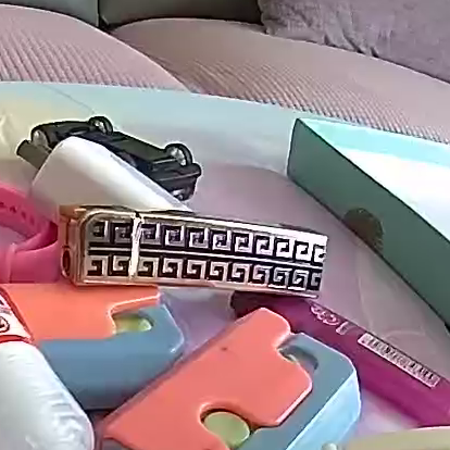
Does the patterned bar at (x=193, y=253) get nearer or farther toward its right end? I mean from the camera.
farther

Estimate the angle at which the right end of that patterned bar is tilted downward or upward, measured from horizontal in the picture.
5° down

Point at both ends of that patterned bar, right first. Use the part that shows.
(x=325, y=269) and (x=59, y=246)

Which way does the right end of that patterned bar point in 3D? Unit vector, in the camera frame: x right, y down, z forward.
[0.83, 0.07, 0.55]

